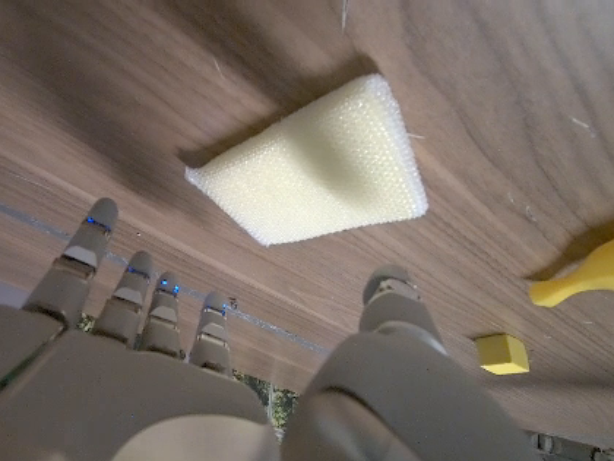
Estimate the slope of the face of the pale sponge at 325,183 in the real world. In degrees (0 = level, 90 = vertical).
4 deg

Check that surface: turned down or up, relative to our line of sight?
down

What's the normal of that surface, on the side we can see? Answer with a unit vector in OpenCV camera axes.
(-0.10, 0.78, -0.62)

